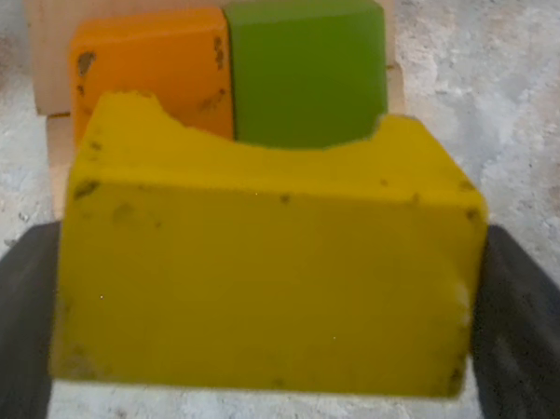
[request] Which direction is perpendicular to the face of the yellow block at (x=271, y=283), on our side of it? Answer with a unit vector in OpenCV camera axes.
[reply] (0.08, 0.48, -0.87)
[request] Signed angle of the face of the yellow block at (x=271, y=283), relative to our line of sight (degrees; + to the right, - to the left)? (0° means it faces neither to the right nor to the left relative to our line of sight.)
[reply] 4
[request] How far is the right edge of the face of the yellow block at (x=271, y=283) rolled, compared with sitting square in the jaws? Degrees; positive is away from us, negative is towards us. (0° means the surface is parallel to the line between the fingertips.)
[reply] 2
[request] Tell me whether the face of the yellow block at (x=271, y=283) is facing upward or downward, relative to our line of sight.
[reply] Downward
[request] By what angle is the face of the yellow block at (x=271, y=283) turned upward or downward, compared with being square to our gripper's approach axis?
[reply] 23 degrees upward
